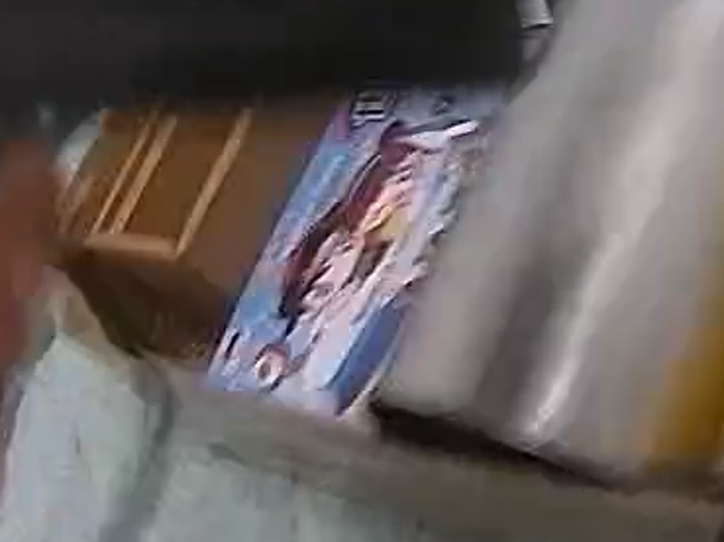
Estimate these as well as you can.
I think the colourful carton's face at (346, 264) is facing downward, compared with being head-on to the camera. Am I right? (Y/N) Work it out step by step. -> Normal (right, down, forward): (-0.68, -0.53, -0.51)
Result: N
